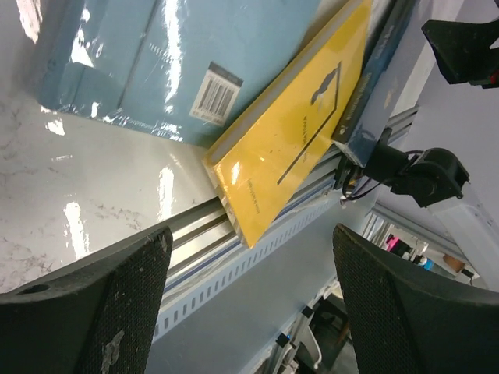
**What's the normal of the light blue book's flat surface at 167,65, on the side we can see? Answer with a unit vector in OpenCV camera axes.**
[0.72, 0.46, -0.52]

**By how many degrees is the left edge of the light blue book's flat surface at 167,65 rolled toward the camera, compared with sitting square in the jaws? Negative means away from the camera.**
47

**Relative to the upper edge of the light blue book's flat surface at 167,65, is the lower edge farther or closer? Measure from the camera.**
farther

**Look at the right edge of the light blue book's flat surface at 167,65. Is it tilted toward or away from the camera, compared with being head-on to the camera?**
away from the camera

